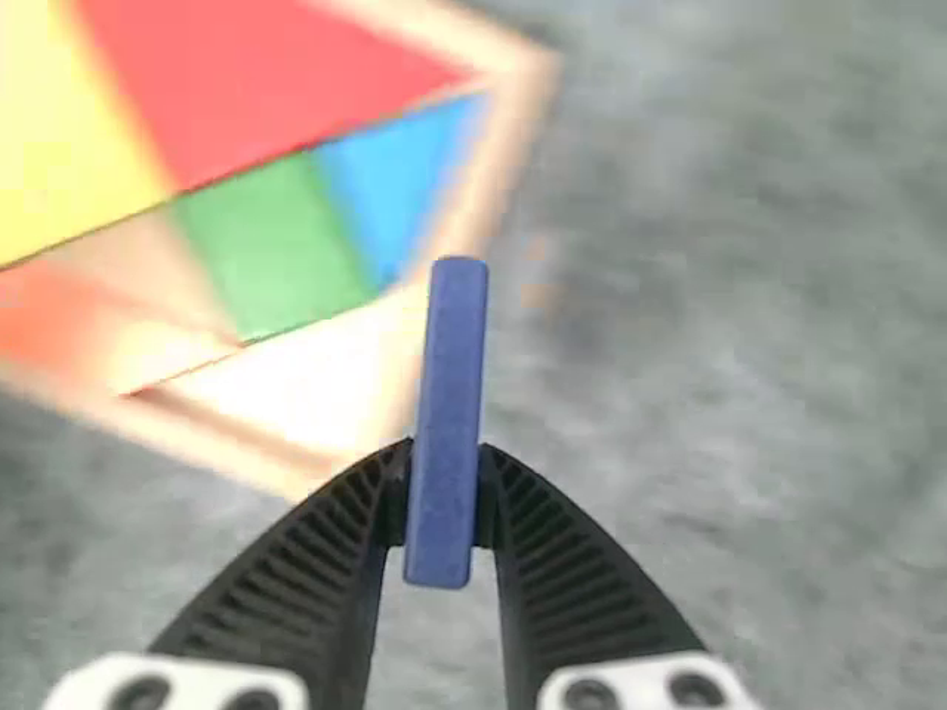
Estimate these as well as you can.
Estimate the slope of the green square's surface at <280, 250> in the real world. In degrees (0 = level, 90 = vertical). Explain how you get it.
Normal (right, down, forward): x=-0.03, y=0.35, z=-0.94
Up: x=-0.04, y=0.36, z=-0.93
Result: 1°
